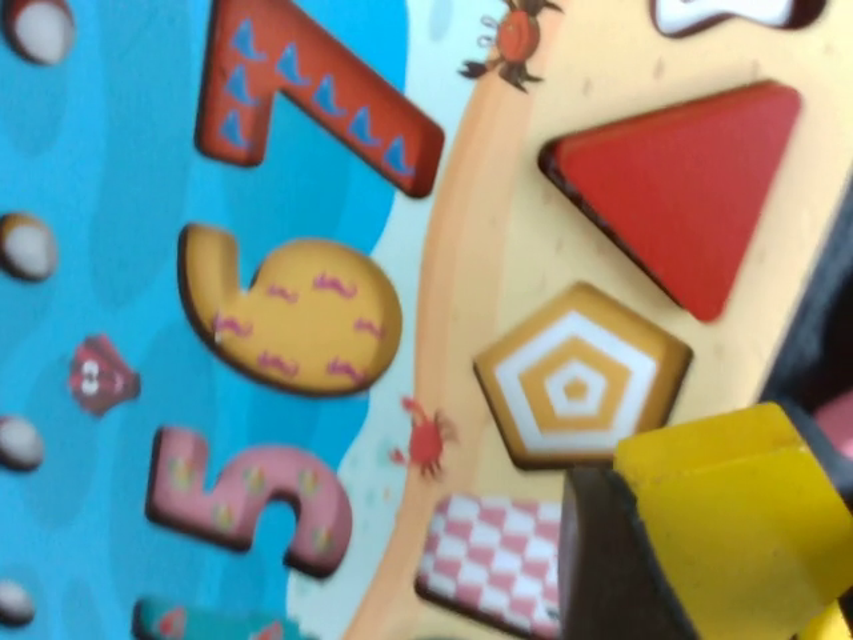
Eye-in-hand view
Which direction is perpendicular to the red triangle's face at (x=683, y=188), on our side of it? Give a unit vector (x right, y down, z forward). x=-0.03, y=0.34, z=-0.94
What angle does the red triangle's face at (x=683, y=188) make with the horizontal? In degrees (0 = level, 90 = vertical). 3°
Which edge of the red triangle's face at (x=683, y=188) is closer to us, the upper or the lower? upper
